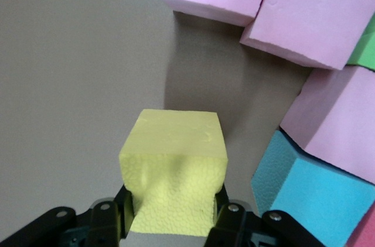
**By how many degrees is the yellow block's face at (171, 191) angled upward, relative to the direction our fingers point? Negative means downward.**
-17

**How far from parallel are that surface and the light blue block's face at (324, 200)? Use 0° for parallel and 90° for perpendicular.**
10°

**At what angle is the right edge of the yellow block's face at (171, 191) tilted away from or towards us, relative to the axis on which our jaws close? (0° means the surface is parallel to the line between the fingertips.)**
Towards by 2°

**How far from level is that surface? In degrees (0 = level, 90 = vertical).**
9°

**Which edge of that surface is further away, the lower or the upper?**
Lower

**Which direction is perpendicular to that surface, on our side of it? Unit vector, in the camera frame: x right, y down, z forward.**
[-0.03, 0.43, -0.90]

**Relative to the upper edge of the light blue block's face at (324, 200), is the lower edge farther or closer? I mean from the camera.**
Farther

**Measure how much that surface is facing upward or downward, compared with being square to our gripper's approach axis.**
Down by 8°

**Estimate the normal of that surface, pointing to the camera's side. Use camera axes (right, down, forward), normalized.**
[-0.13, 0.29, -0.95]

